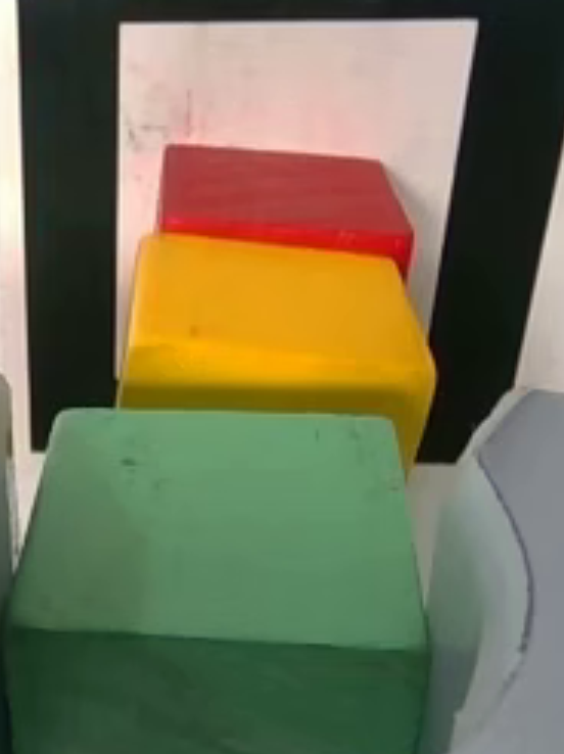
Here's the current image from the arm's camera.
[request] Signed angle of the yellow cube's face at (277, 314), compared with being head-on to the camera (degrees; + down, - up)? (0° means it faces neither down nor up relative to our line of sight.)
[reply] -64
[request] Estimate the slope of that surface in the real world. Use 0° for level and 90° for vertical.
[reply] 87 deg.
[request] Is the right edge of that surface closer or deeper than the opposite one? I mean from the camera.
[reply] Deeper.
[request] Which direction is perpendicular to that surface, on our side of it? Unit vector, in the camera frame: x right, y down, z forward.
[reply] (0.14, -0.87, -0.48)
